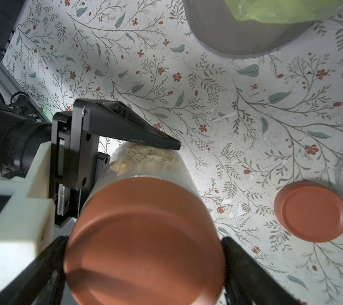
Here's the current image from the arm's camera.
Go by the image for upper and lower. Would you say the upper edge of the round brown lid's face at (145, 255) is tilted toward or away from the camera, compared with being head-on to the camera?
Toward
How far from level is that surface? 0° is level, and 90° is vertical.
21 deg
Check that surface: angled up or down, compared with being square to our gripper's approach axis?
Up
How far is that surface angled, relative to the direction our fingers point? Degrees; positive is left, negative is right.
0
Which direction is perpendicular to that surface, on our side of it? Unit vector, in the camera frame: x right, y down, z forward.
(0.14, 0.19, -0.97)
